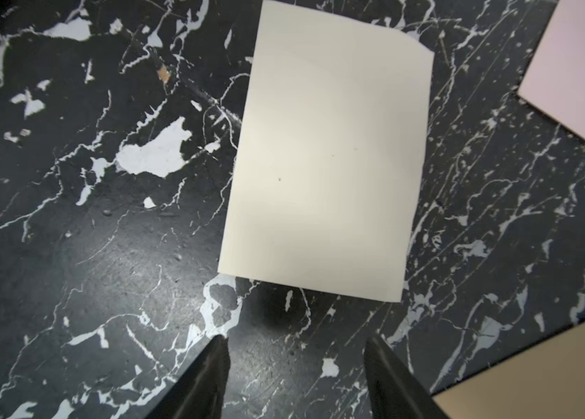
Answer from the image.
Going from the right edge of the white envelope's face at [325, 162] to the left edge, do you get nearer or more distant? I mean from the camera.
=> nearer
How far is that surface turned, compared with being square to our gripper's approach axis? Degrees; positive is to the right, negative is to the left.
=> 7
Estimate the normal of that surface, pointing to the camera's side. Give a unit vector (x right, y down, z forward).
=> x=0.07, y=-0.03, z=-1.00
